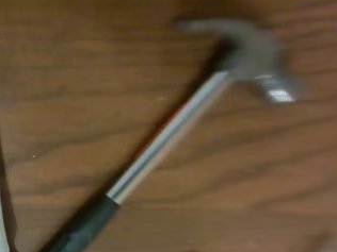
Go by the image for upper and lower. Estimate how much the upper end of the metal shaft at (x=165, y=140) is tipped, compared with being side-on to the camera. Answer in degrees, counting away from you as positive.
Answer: 6
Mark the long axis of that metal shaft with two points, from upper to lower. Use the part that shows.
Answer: (x=227, y=71) and (x=112, y=199)
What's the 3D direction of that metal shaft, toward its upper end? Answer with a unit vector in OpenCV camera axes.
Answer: x=0.62, y=-0.77, z=0.14
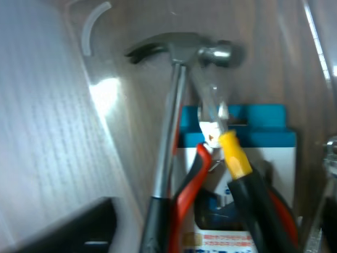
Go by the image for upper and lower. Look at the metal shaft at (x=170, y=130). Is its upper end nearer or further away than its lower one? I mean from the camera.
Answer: further away
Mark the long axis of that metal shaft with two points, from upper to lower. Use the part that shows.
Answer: (x=181, y=64) and (x=158, y=197)
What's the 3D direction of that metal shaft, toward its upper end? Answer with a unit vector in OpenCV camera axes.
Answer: x=0.17, y=-0.97, z=0.16
